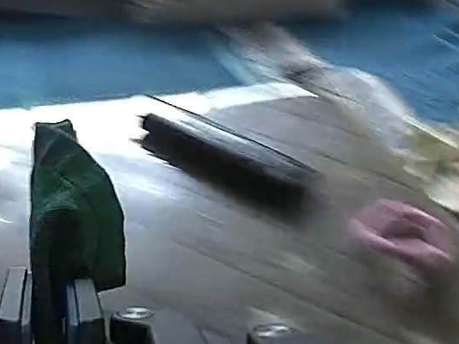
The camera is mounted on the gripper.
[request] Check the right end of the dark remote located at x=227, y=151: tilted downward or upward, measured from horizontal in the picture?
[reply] Down.
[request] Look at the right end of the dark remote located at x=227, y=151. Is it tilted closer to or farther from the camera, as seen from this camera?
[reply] Closer.
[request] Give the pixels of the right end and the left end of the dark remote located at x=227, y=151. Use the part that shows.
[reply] x=310, y=186 and x=142, y=117
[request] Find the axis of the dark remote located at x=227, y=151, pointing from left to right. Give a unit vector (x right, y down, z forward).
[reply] [0.81, 0.35, -0.48]
